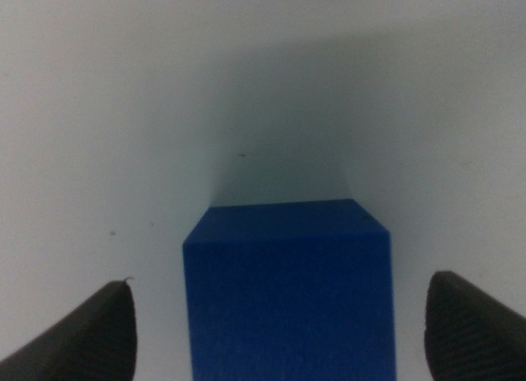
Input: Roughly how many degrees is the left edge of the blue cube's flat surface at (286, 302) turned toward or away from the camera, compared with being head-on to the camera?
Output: 0 degrees
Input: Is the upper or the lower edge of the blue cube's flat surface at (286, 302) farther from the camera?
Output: The lower edge
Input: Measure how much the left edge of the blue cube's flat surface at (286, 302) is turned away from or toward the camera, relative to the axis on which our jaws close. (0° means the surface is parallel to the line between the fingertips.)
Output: 2 degrees away from the camera
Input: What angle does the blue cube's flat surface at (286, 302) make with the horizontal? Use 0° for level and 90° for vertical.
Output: 2 degrees
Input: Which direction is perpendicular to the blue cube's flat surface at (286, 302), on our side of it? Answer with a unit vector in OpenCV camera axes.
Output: [-0.05, 0.12, -0.99]
